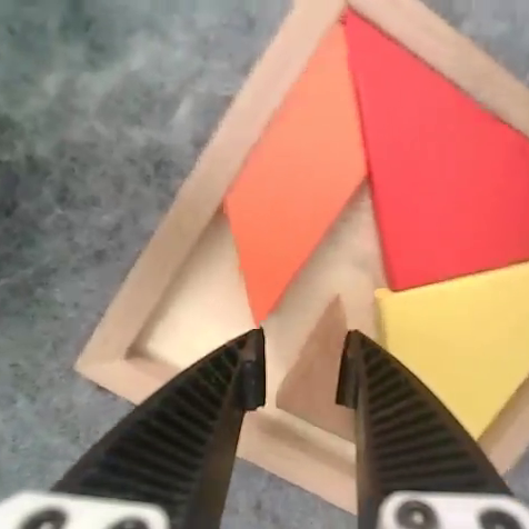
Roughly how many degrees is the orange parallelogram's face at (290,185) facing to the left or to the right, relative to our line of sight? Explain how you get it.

Normal (right, down, forward): x=-0.08, y=0.18, z=-0.98
Result: 2° left

